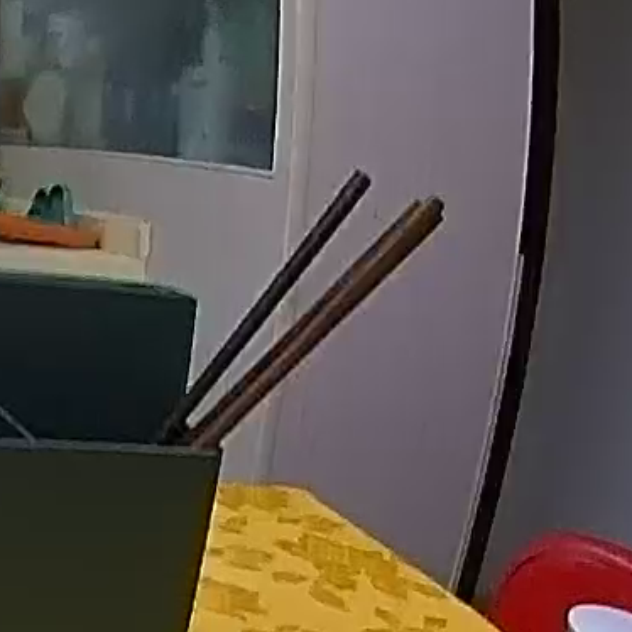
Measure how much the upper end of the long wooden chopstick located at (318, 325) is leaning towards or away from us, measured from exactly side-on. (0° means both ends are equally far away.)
away by 6 degrees
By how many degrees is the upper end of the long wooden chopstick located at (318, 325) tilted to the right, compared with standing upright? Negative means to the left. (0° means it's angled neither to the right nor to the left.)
35
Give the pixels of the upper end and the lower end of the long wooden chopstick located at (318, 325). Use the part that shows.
(440, 200) and (192, 450)
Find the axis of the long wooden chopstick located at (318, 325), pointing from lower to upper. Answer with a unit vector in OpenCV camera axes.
x=0.71, y=-0.70, z=0.10
